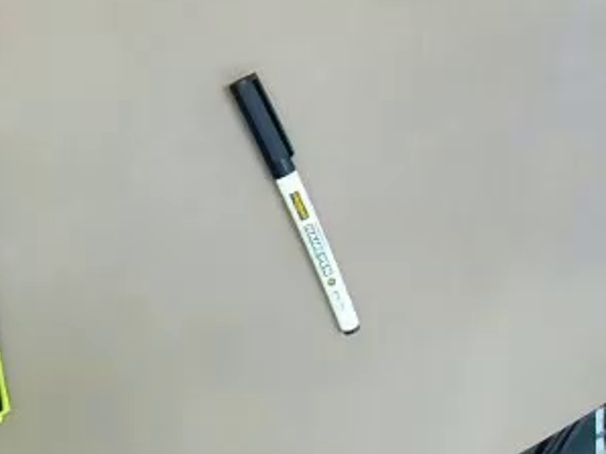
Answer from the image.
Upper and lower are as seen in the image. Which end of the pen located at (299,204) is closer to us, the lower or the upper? upper
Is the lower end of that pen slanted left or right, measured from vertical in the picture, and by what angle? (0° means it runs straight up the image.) 24 deg right
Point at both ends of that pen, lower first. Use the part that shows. (351,333) and (240,78)
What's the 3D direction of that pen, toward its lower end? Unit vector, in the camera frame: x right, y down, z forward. (0.39, 0.89, 0.26)
